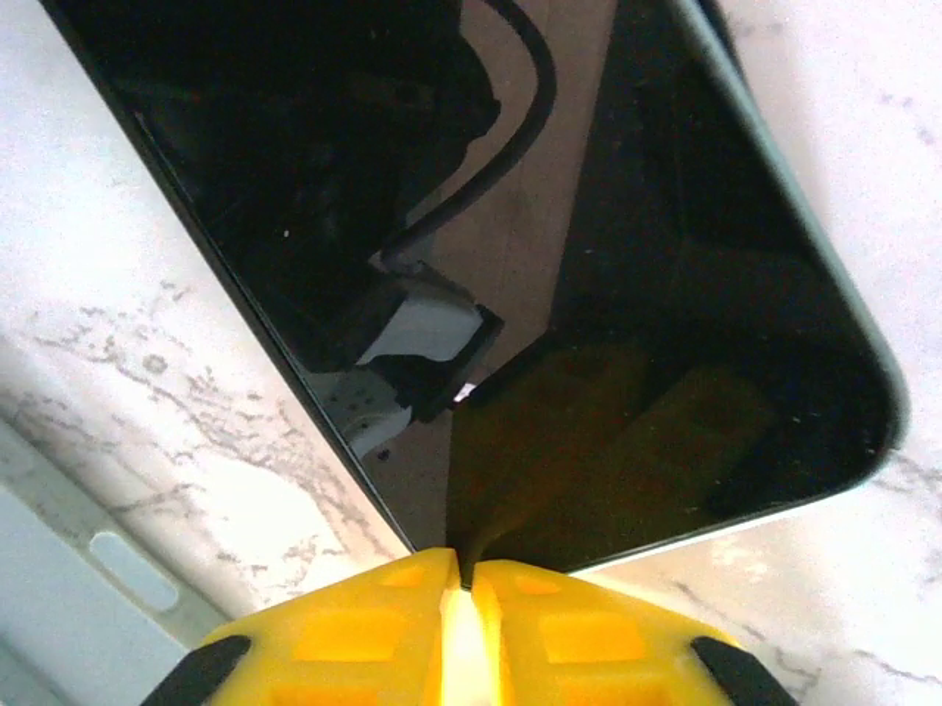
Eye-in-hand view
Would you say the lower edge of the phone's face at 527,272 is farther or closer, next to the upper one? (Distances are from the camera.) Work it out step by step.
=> Normal (right, down, forward): x=-0.28, y=0.30, z=-0.91
Result: farther
